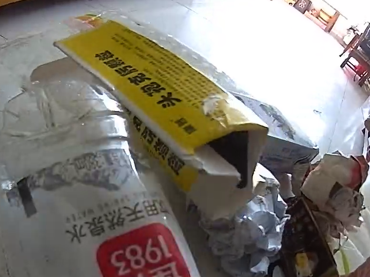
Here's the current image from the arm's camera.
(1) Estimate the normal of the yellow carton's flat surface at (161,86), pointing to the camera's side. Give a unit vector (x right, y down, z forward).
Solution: (0.08, -0.68, -0.72)
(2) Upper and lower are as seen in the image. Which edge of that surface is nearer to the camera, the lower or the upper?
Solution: lower
